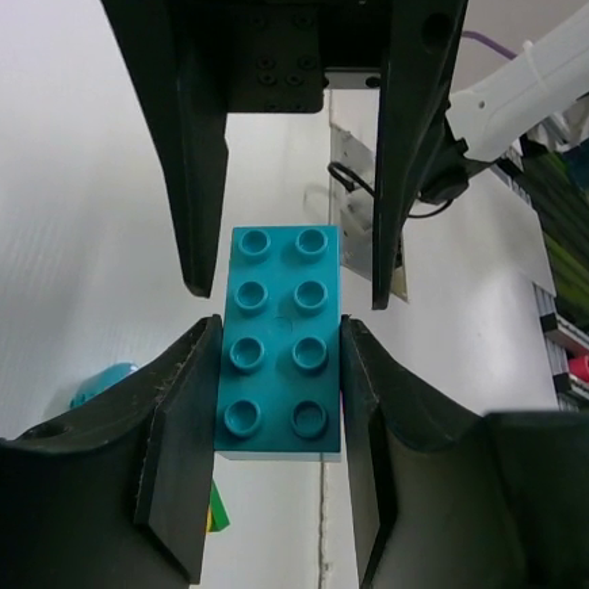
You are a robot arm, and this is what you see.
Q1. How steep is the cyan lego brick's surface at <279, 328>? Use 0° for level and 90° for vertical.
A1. 44 degrees

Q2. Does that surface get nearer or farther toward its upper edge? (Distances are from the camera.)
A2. farther

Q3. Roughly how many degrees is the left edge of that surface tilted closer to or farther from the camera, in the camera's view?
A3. 4 degrees farther

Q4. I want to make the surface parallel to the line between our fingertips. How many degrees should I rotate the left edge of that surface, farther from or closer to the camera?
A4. turn it 1 degree closer to the camera

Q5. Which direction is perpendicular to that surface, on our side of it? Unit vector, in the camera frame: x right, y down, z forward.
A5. [-0.04, -0.46, -0.89]

